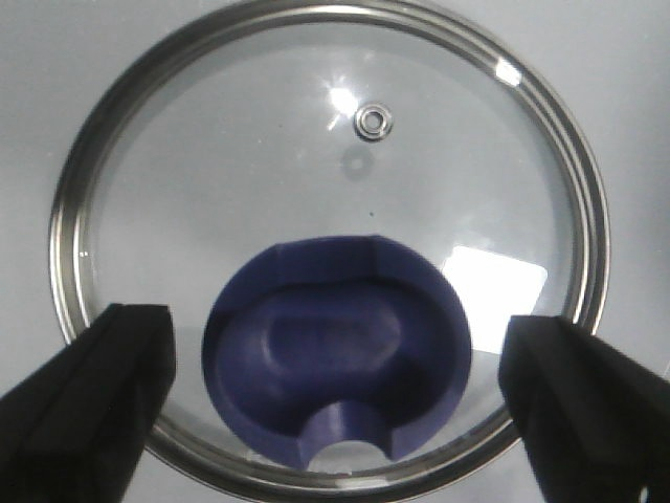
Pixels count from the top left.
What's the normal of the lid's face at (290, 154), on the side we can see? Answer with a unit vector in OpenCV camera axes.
[0.03, 0.30, -0.95]
